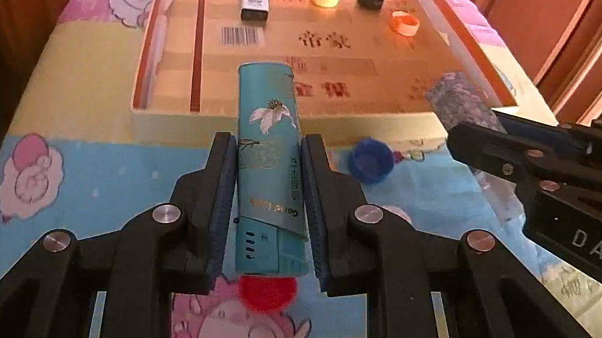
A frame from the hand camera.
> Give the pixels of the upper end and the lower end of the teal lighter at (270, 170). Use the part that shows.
(267, 62) and (272, 277)
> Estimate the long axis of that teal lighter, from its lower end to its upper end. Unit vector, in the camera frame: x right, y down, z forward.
x=-0.06, y=-0.95, z=0.30
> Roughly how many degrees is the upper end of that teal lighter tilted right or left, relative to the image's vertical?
left by 1 deg
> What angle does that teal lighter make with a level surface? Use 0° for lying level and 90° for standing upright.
12 deg
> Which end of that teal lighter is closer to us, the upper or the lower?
the lower end
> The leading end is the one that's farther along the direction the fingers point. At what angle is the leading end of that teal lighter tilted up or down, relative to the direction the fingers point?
up by 38 deg
